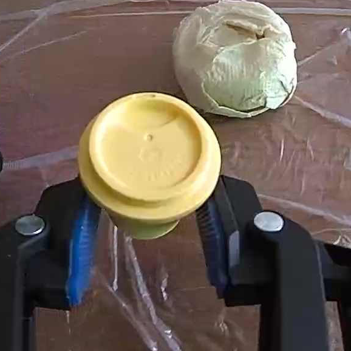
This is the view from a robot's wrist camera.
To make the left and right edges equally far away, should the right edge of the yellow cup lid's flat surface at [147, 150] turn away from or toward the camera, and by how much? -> Turn it 1° toward the camera.
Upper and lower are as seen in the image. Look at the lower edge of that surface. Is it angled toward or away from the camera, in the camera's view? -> Toward.
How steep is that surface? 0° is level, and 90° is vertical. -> 14°.
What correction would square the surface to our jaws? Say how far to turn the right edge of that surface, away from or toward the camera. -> Turn it 1° toward the camera.
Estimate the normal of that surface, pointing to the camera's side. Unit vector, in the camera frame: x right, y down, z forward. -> (0.08, -0.40, -0.91)
